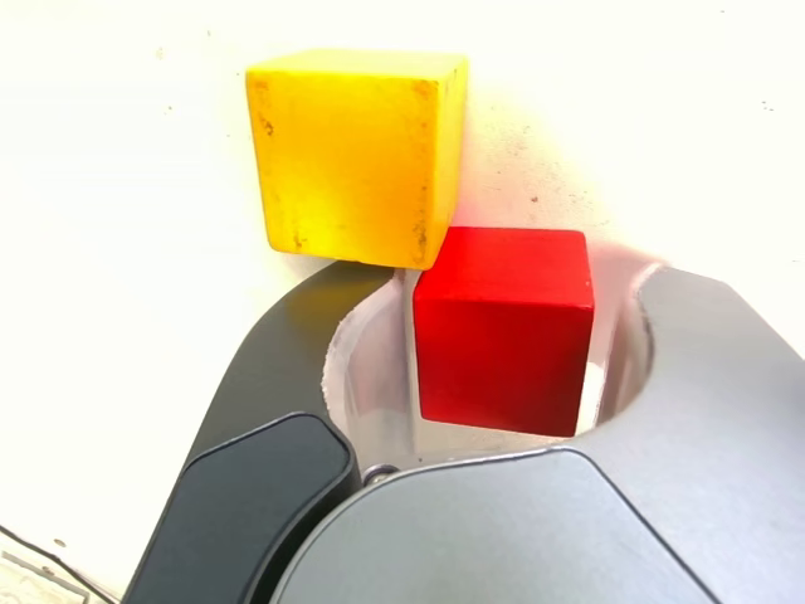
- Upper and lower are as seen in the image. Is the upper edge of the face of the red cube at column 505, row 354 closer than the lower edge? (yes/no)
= yes
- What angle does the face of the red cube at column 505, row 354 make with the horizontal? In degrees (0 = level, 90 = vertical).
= 1 degree
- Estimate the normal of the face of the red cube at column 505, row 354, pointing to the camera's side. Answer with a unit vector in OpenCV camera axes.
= (-0.24, 0.49, -0.84)
